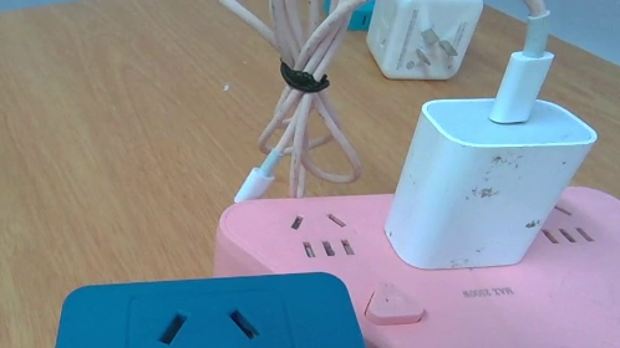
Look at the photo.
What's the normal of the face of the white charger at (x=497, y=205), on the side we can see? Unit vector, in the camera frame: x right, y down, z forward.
[0.24, 0.53, -0.81]
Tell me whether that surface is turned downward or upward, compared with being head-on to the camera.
Down.
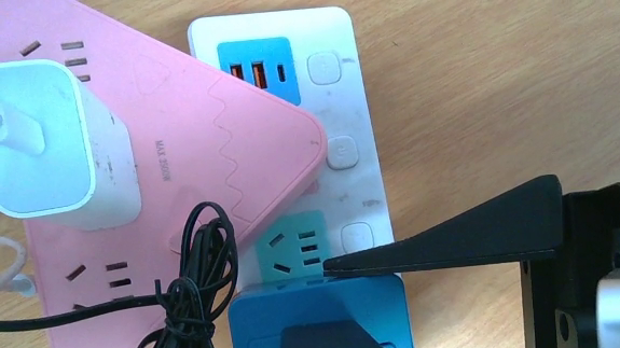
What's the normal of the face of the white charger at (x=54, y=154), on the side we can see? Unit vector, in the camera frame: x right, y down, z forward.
[0.13, -0.19, -0.97]
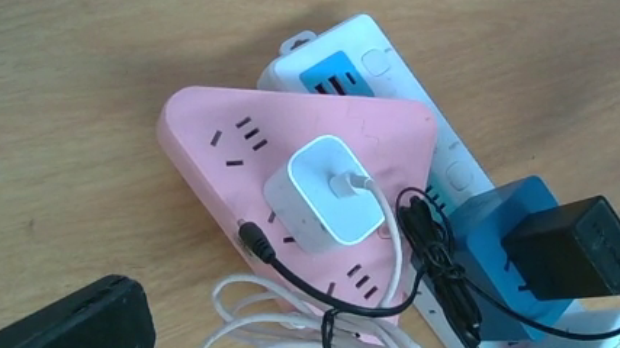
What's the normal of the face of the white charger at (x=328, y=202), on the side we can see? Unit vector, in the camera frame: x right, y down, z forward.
[0.27, -0.19, -0.94]
